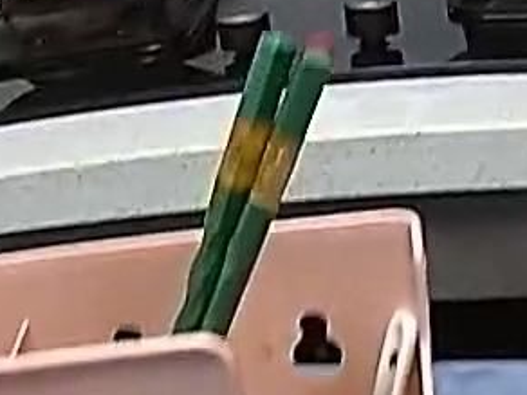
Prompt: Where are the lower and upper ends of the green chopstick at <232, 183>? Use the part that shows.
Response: <183, 333> and <282, 33>

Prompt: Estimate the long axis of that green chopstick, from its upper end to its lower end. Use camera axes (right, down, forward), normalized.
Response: (-0.29, 0.85, 0.45)

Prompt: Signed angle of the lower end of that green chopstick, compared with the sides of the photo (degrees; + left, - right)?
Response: 18

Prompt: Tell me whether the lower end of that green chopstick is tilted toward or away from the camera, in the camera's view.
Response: away

